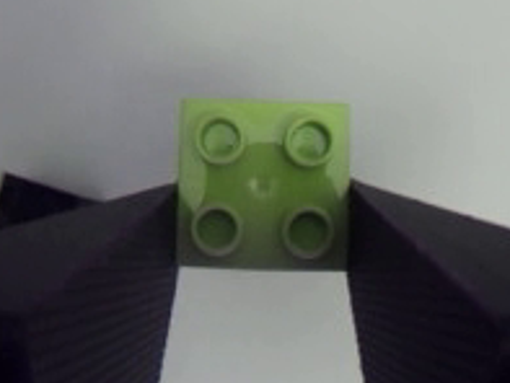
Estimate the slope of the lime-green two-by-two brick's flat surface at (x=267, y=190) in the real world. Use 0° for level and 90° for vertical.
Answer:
13 degrees.
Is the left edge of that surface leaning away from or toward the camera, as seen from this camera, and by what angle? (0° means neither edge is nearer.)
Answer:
Away by 2 degrees.
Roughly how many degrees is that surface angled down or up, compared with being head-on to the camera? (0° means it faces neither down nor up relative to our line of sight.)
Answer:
Down by 2 degrees.
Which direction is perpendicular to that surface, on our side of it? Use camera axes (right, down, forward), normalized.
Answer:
[-0.06, 0.04, -1.00]
